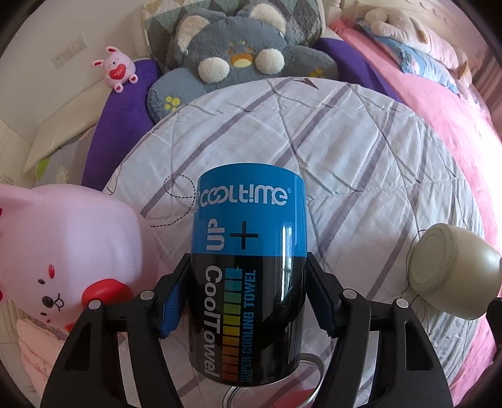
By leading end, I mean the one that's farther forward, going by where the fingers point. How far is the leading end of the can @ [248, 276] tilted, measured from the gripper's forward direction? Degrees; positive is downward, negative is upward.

-61

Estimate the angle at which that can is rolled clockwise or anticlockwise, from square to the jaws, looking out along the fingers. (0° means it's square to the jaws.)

0°

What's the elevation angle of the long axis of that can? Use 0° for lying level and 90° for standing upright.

4°

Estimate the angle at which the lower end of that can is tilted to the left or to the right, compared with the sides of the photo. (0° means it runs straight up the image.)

0°

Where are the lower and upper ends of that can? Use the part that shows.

[248, 386] and [248, 163]

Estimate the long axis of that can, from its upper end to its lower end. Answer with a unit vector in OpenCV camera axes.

x=0.00, y=0.97, z=-0.25

